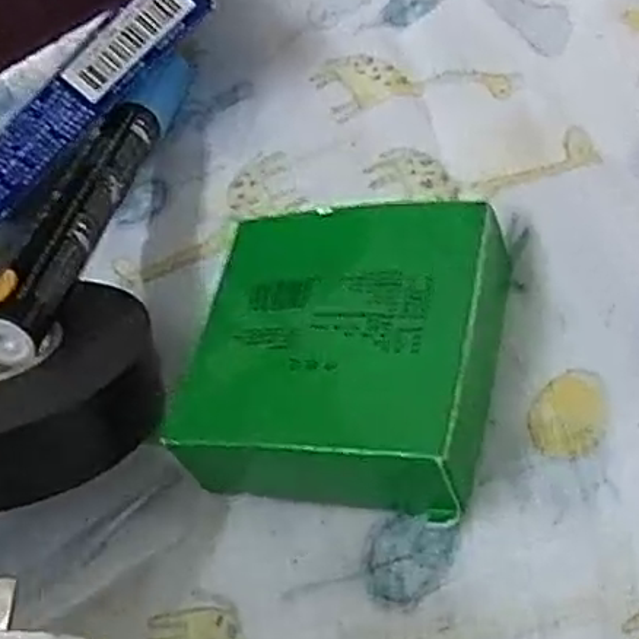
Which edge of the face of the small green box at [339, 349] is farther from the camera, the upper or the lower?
the upper edge
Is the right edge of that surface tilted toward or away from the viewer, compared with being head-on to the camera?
toward the viewer
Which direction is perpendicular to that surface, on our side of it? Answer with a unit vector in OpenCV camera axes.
(-0.38, -0.58, -0.72)
